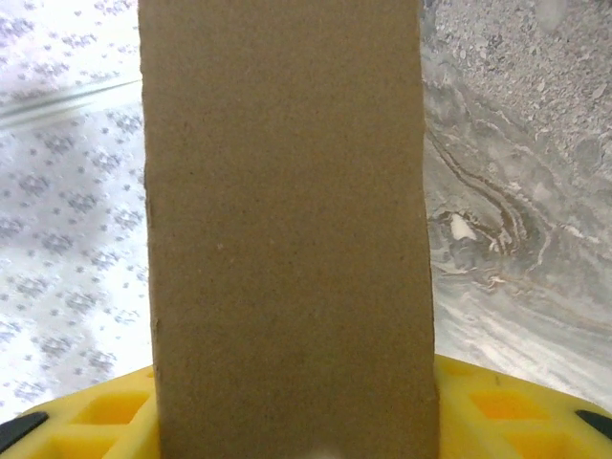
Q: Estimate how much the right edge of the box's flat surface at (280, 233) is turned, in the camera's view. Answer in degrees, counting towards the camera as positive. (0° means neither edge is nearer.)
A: 0
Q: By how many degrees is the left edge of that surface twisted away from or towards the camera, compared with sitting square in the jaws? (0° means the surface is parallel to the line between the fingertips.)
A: 4° towards the camera
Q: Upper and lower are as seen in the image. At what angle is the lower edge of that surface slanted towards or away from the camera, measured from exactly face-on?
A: 3° away from the camera
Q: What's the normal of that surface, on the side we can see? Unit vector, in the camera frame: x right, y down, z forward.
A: [0.07, 0.04, -1.00]
